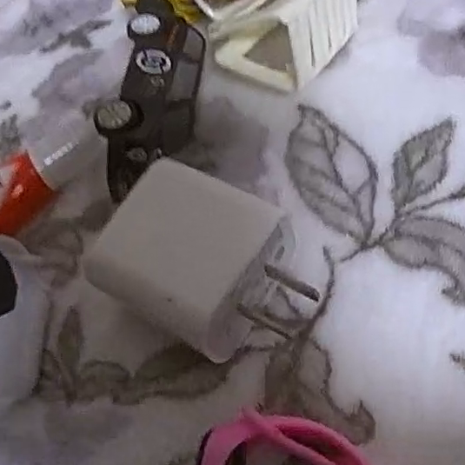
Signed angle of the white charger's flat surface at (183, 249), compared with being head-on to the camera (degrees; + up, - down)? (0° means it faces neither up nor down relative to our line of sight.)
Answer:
28
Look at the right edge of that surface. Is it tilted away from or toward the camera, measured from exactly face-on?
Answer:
toward
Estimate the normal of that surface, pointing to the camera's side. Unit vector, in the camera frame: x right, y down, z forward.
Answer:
[-0.23, -0.47, -0.85]
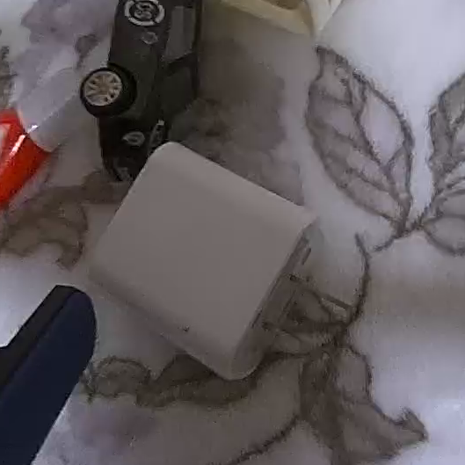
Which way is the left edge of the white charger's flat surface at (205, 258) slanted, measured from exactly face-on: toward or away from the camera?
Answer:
away
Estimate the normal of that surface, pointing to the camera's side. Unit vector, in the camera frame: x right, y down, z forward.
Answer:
[-0.30, -0.22, -0.93]
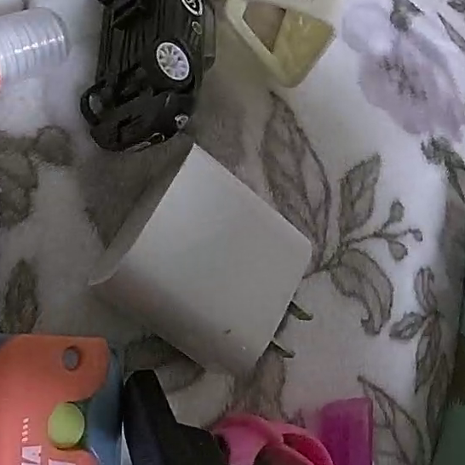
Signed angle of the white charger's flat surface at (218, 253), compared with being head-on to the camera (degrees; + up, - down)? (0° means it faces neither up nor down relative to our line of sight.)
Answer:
9
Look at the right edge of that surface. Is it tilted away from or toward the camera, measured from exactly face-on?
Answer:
away
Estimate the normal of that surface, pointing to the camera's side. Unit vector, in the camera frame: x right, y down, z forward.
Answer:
[0.51, -0.18, -0.84]
